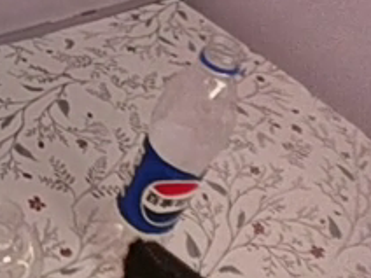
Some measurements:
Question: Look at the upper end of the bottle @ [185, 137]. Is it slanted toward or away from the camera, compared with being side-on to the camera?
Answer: Toward

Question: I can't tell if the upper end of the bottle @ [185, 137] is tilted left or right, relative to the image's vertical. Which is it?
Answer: Right

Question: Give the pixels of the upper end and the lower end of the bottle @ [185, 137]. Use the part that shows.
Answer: [228, 39] and [134, 232]

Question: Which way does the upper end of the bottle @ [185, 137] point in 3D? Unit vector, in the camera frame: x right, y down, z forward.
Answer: [0.39, -0.79, -0.47]

